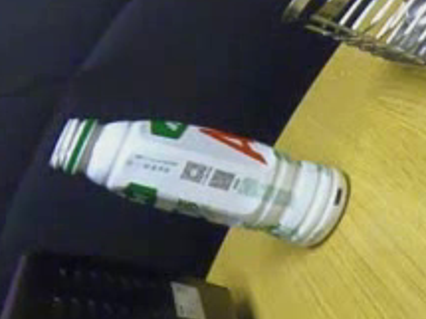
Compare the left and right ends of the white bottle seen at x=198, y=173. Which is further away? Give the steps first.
Ends: right x=342, y=216; left x=56, y=140
Axis, left to right (right, down, forward): x=0.92, y=0.35, z=0.15
Result: Right

